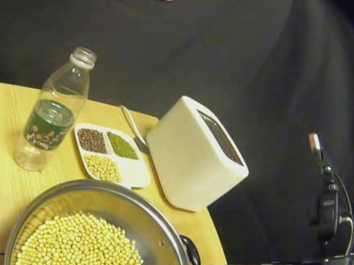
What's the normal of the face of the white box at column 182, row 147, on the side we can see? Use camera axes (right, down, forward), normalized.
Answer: x=-0.69, y=-0.19, z=-0.70
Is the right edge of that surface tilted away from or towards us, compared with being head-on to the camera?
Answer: Towards
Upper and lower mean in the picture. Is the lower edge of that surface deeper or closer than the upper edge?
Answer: Closer
